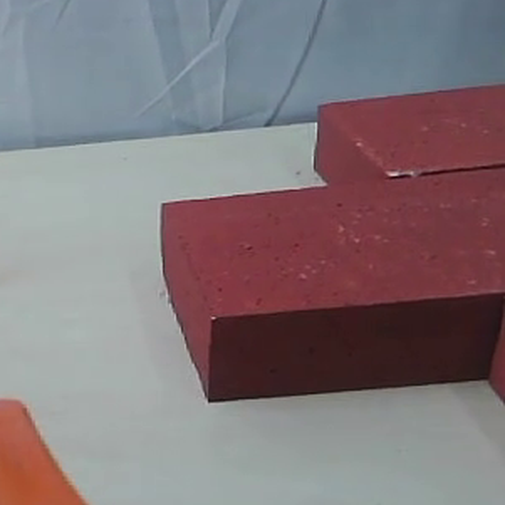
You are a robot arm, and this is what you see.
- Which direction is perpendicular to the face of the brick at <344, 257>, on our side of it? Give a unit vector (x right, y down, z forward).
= [0.05, -0.85, -0.52]
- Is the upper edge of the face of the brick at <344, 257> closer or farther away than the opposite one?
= farther away
